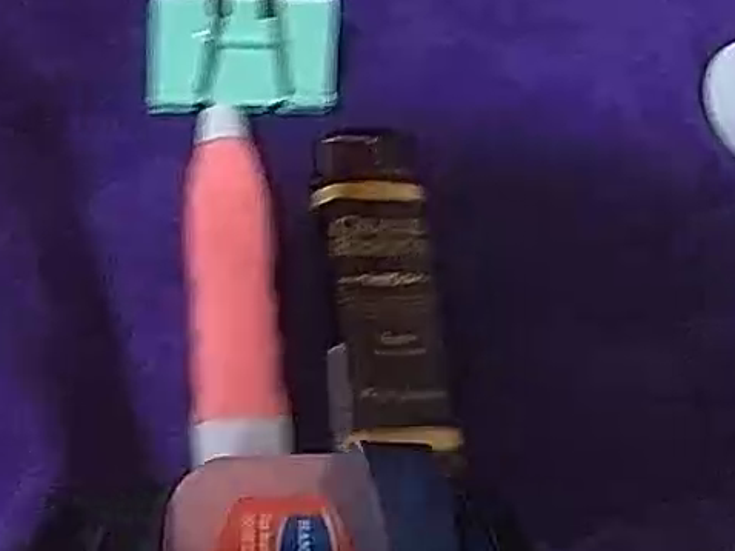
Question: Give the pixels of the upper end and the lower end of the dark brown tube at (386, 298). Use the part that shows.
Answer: (359, 131) and (412, 466)

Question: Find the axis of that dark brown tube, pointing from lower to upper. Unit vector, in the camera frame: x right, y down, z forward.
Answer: x=-0.13, y=-0.86, z=0.50

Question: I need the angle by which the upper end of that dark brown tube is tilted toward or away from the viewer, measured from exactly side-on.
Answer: away by 29°

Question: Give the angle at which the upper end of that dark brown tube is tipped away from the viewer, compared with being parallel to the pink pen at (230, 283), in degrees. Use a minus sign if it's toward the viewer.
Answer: 0

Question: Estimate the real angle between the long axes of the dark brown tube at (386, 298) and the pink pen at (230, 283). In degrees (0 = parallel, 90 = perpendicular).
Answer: 1°

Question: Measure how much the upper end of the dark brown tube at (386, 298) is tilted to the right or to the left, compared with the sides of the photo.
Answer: left by 9°

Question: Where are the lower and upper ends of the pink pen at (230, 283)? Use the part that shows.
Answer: (244, 459) and (218, 107)

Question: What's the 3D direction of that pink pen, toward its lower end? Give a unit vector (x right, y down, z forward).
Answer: x=0.14, y=0.85, z=-0.50

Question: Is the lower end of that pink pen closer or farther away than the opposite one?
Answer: closer

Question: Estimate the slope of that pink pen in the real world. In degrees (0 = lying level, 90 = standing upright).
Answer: 1°

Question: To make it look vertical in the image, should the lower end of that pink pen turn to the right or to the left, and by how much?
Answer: turn it left by 4°

